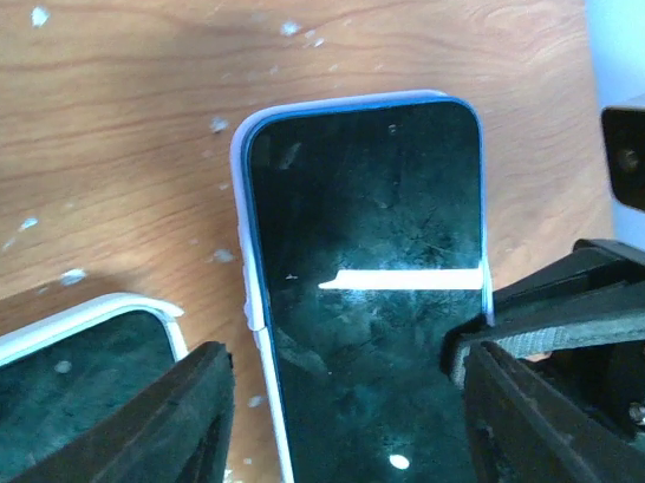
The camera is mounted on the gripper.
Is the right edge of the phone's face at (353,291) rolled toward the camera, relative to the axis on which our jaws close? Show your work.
Normal (right, down, forward): x=0.22, y=0.25, z=-0.94
Line between the fingertips: x=1.00, y=0.00, z=-0.06
Result: No
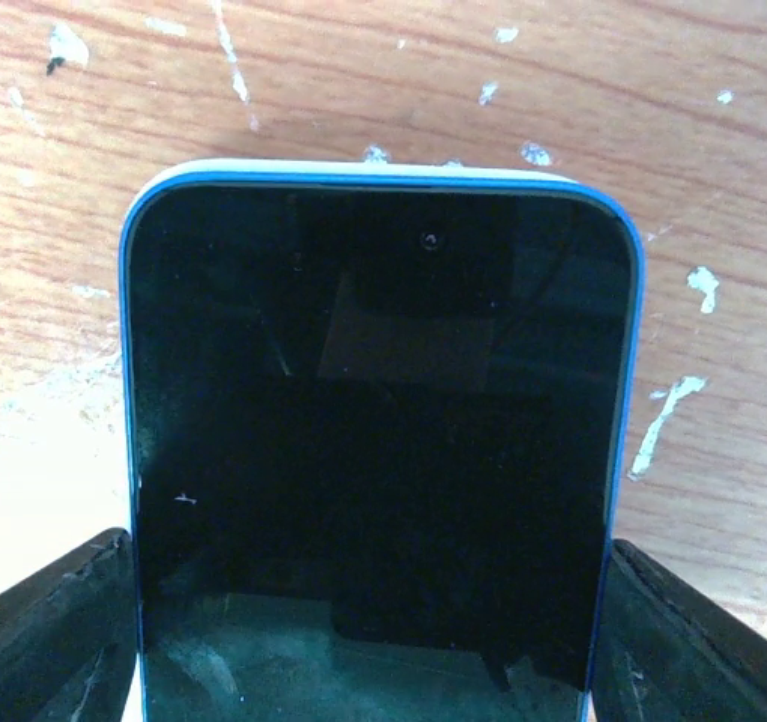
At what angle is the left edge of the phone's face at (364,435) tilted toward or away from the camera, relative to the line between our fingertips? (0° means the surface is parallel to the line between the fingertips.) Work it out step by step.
Normal (right, down, forward): x=-0.03, y=0.20, z=-0.98
Line between the fingertips: x=1.00, y=-0.01, z=0.02
Result: Away by 3 deg
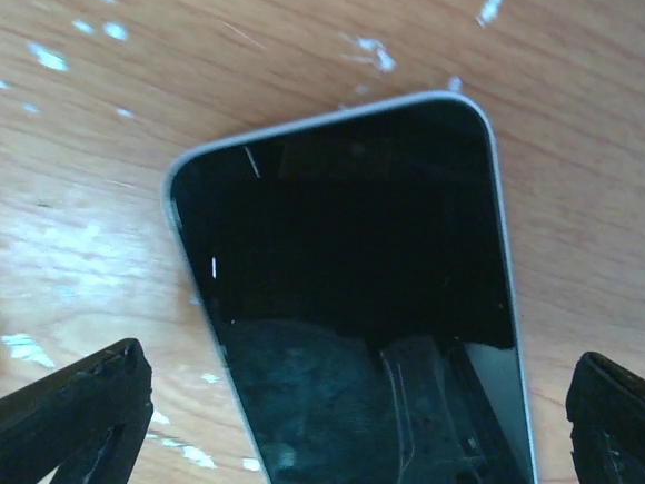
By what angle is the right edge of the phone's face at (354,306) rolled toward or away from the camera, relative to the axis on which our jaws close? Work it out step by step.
Normal (right, down, forward): x=-0.01, y=0.34, z=-0.94
Line between the fingertips: x=1.00, y=-0.01, z=-0.10
Result: Away by 4 deg
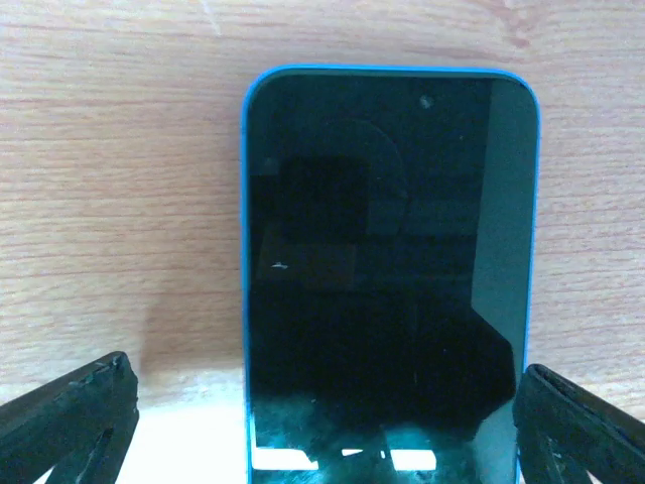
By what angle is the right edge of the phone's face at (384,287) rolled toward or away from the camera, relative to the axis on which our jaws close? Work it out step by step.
Normal (right, down, forward): x=0.07, y=0.12, z=-0.99
Line between the fingertips: x=1.00, y=-0.01, z=-0.02
Result: Away by 5 deg
